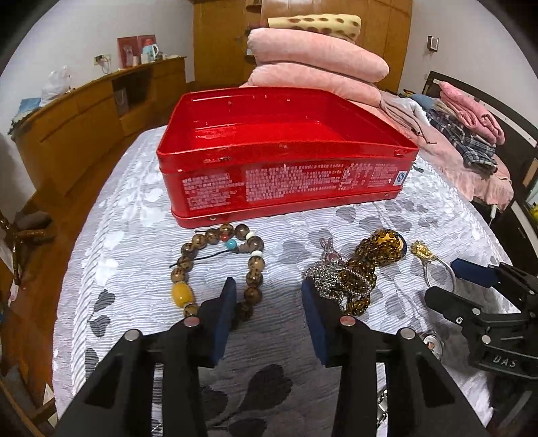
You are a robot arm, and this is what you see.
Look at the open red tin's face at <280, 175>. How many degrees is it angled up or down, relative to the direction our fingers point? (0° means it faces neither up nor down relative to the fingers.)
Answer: Down by 34 deg.
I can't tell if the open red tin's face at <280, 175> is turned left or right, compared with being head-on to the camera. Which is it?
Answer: Right.
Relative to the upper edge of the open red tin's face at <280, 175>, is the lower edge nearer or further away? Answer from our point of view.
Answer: Further away.
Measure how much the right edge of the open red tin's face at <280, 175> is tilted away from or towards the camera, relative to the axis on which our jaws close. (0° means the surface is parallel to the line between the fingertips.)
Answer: Away by 15 deg.
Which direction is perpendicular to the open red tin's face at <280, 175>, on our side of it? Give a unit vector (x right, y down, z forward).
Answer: x=0.26, y=0.70, z=-0.67
